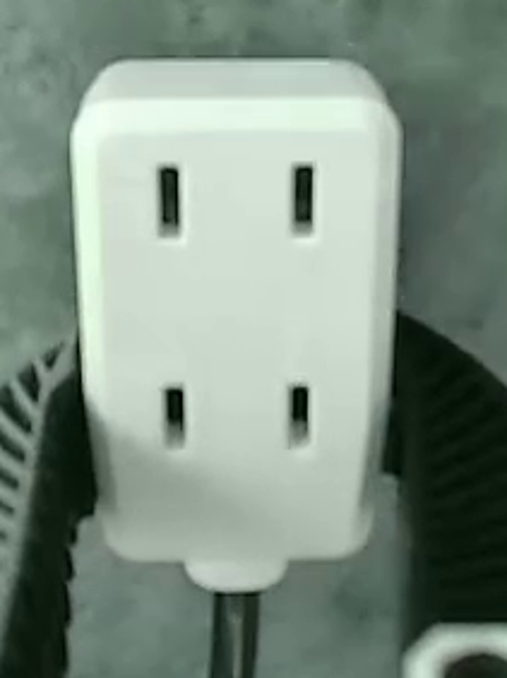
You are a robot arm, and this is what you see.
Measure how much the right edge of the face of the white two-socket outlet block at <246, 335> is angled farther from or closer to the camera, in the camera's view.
Closer by 2 degrees
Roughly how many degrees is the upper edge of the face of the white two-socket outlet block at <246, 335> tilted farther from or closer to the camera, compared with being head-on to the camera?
Closer by 26 degrees
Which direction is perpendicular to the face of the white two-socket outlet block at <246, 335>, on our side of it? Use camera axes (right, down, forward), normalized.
[-0.02, 0.44, -0.90]
